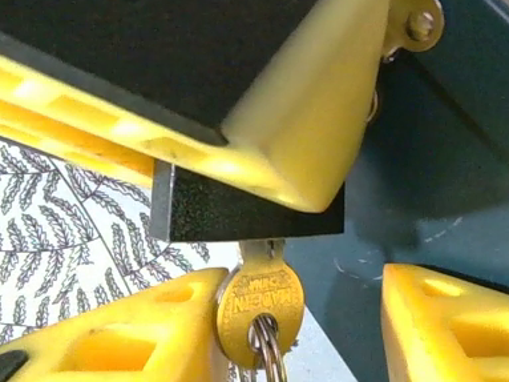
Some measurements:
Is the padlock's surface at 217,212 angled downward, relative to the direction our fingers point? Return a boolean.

false

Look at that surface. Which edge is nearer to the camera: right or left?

left

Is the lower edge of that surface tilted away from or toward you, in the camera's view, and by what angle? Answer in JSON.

{"direction": "away", "degrees": 18}

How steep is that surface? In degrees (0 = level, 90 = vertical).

43°

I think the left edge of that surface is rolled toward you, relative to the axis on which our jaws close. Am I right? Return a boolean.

true

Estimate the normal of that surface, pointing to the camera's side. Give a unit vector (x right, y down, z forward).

[0.46, 0.24, -0.86]

